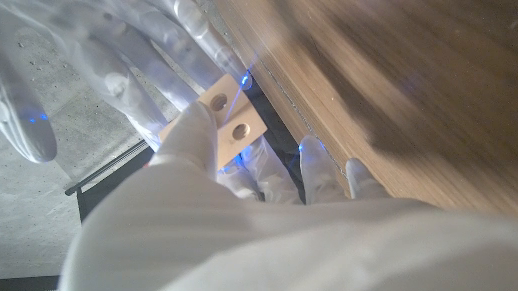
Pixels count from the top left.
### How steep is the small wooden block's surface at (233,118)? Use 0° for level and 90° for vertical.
87°

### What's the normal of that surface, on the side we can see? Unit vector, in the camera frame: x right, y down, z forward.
(0.05, 0.05, -1.00)

